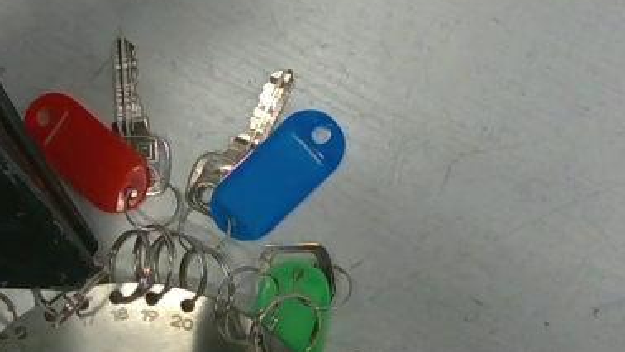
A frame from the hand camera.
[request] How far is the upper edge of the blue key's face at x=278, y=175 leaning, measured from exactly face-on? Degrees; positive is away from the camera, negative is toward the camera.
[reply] -5
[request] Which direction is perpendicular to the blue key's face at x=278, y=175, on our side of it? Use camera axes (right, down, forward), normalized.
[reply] (0.06, 0.09, -0.99)
